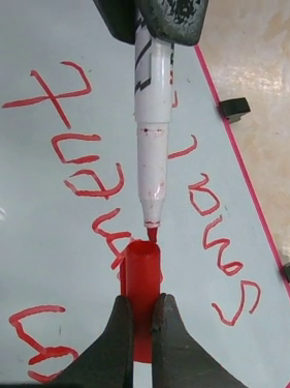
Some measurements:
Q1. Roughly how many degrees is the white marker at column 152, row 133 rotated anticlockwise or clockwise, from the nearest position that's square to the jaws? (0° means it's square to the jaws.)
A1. 0 deg

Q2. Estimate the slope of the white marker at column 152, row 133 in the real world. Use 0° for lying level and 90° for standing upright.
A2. 20 deg

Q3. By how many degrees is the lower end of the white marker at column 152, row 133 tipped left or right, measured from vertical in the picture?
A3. Left by 1 deg

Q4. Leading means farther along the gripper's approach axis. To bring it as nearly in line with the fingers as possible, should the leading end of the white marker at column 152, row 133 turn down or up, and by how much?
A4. Turn it down by 65 deg

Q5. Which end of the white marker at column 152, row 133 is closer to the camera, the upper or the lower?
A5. Upper

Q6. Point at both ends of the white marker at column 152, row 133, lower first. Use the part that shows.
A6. column 151, row 241 and column 154, row 12

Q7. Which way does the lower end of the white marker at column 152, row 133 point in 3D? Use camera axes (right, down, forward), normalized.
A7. x=-0.01, y=0.95, z=0.31

